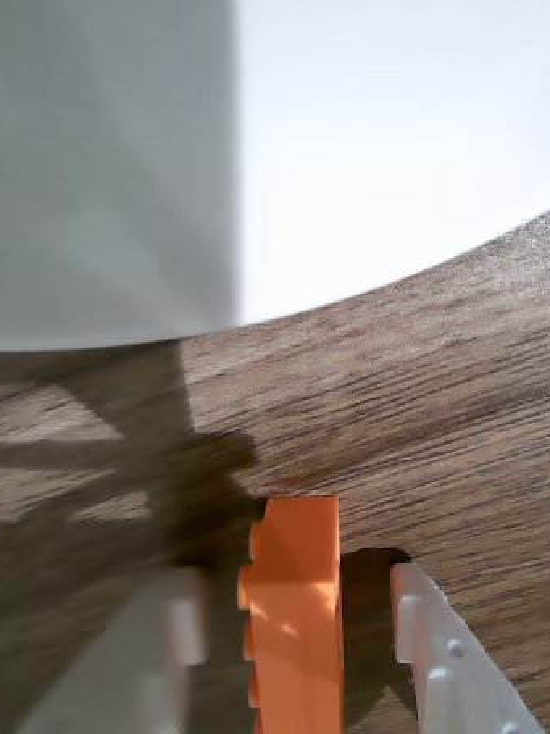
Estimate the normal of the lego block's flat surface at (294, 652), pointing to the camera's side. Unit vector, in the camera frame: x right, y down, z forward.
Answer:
[-0.07, 0.24, -0.97]
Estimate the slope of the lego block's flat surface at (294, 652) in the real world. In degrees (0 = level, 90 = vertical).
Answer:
4°
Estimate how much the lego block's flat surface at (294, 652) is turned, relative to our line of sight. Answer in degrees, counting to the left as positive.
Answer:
2
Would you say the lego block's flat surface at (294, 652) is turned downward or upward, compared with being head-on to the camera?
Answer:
down
